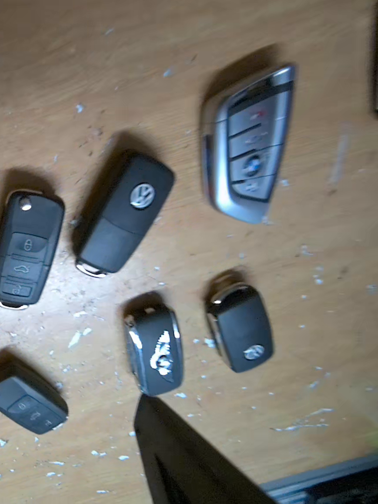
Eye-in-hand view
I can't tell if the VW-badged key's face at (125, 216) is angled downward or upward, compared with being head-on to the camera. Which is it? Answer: Down
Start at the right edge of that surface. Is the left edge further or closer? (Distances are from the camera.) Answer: Closer
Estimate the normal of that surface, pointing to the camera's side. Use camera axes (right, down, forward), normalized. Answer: (0.55, 0.42, -0.72)
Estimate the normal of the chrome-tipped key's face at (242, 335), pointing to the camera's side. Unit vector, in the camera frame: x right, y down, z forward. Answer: (0.50, 0.42, -0.76)
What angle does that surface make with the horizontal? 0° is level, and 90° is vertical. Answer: 6°
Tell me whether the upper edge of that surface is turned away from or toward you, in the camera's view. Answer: Toward
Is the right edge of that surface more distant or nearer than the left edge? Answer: More distant
